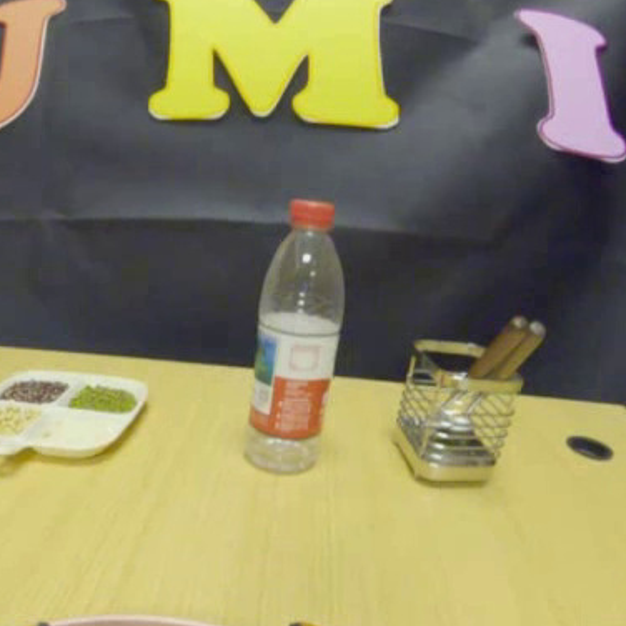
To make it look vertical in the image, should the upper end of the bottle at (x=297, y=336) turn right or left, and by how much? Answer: turn it 6° left
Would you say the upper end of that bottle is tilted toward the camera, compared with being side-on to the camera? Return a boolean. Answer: true
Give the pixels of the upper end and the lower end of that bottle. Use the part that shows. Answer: (x=309, y=200) and (x=279, y=472)
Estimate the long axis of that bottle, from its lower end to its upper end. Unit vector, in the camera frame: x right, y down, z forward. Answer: [0.10, -0.99, -0.10]
